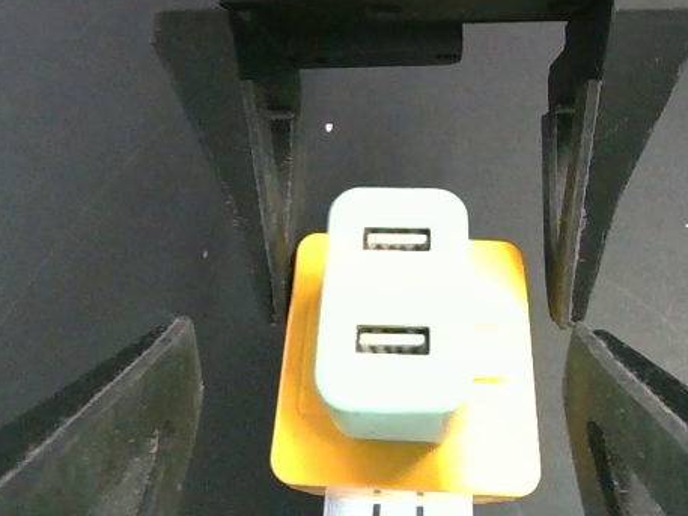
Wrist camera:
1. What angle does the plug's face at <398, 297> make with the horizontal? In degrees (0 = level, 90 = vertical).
5 degrees
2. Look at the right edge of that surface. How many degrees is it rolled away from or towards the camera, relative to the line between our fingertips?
towards by 3 degrees
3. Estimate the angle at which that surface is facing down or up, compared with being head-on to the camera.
up by 14 degrees
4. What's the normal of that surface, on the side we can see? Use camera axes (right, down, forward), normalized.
(-0.11, -0.30, -0.95)
